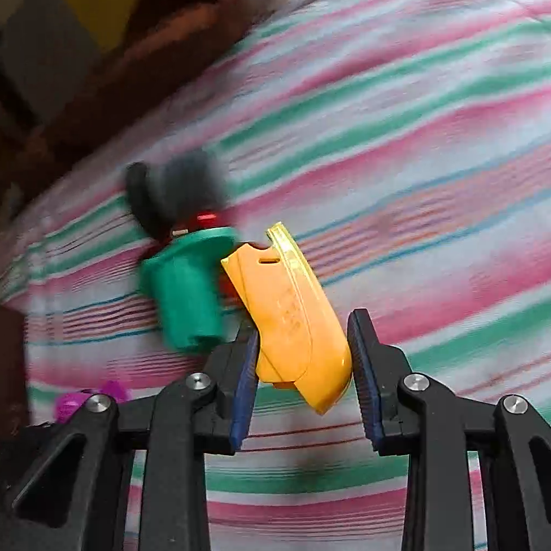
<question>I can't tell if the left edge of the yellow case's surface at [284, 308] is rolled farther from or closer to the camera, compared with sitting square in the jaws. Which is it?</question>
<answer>farther</answer>
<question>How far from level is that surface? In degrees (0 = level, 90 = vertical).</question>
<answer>16 degrees</answer>
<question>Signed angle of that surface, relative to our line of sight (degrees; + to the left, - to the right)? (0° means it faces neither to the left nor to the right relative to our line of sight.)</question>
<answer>12</answer>
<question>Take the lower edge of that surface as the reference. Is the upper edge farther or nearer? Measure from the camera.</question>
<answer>farther</answer>
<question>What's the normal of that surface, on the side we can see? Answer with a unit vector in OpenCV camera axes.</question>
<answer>[-0.22, -0.42, -0.88]</answer>
